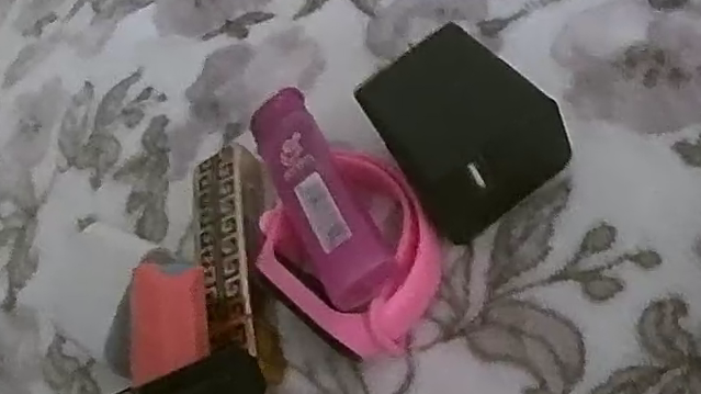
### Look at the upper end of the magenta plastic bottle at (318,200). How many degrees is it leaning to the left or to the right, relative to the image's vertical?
Left by 26 degrees.

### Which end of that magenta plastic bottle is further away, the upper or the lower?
Upper.

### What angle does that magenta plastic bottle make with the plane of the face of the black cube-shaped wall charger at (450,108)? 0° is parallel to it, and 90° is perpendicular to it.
2 degrees.

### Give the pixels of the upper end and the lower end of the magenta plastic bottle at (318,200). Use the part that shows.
(269,96) and (371,303)

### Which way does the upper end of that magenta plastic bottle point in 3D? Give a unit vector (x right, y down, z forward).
(-0.37, -0.65, 0.67)

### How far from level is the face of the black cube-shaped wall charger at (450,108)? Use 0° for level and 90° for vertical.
4 degrees.

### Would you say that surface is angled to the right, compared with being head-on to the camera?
No.

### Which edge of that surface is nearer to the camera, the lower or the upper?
Lower.

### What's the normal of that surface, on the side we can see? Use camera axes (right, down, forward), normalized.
(-0.47, -0.53, -0.71)

